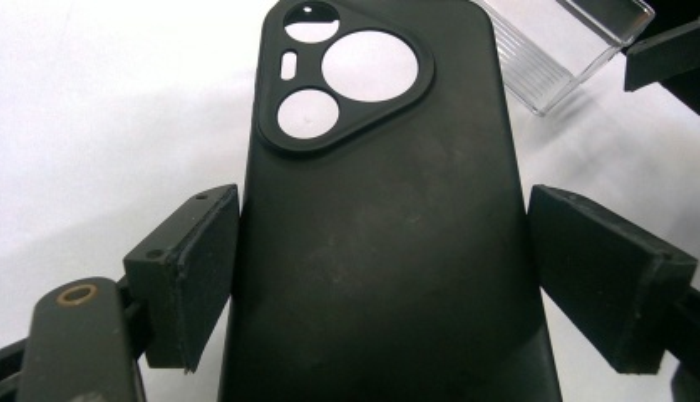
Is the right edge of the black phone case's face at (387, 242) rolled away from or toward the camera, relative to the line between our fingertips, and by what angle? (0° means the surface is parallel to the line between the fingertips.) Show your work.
Normal (right, down, forward): x=-0.02, y=-0.32, z=-0.95
Line between the fingertips: x=1.00, y=0.00, z=0.01
Result: 2 degrees toward
